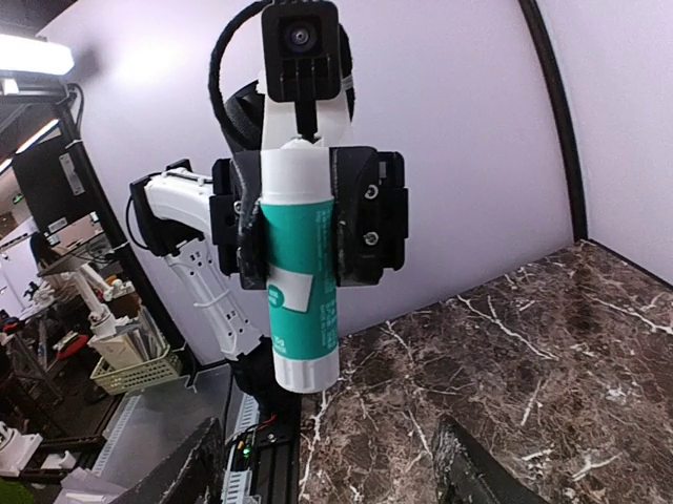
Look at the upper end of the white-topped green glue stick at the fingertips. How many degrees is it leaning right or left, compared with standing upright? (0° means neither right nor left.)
21 degrees right
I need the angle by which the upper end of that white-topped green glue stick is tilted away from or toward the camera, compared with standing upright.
4 degrees away
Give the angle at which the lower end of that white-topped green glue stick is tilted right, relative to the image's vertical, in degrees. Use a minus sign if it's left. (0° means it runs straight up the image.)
2
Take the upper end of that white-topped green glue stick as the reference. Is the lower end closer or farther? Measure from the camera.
Farther
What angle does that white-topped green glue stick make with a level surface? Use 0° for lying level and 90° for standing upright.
68 degrees
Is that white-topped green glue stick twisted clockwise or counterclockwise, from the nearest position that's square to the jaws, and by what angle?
0 degrees
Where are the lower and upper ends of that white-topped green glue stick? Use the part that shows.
(306,392) and (298,140)
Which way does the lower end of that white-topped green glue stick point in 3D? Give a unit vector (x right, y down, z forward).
[0.01, 0.98, 0.21]
